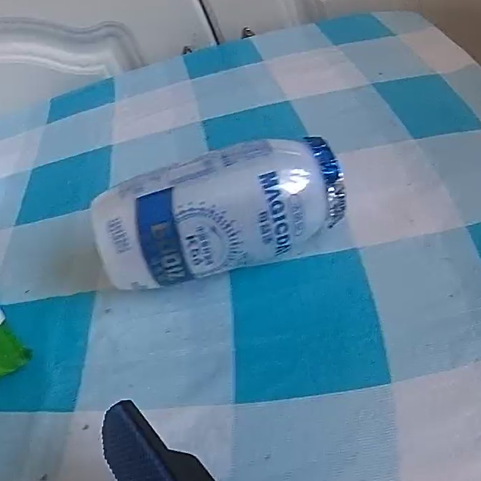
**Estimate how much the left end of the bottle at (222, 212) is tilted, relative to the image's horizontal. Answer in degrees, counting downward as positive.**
20

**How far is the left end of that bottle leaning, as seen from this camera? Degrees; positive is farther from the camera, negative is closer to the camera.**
-7

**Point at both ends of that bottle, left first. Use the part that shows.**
(100, 256) and (340, 167)

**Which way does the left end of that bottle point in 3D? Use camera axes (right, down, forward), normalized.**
(-0.94, 0.32, -0.12)

